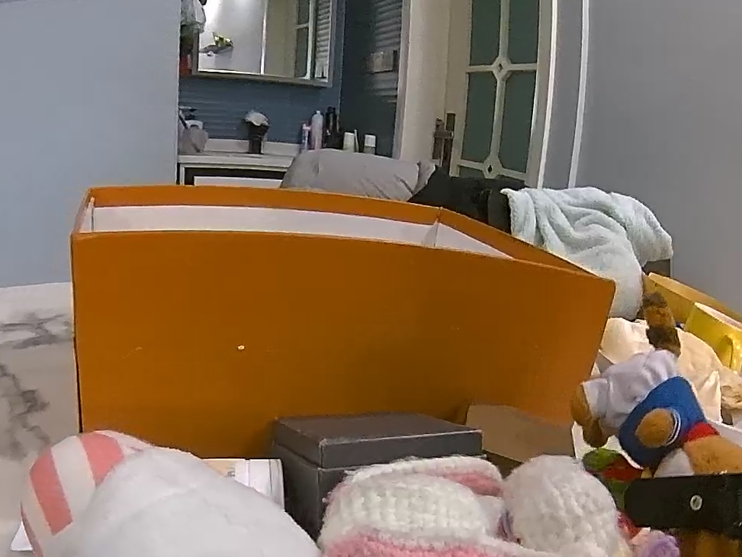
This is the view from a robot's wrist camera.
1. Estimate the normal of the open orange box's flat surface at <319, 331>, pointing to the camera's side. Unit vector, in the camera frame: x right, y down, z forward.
[0.38, 0.26, -0.88]
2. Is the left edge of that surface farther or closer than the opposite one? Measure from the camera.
Closer.
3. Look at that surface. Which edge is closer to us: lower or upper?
Upper.
